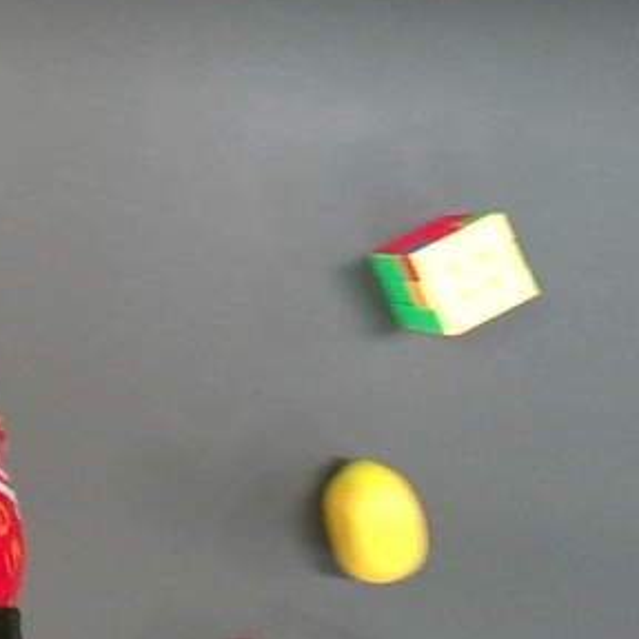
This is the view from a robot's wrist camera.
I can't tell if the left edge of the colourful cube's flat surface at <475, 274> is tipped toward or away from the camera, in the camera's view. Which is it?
Toward.

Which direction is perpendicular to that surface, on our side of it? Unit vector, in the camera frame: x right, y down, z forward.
x=0.36, y=0.10, z=-0.93

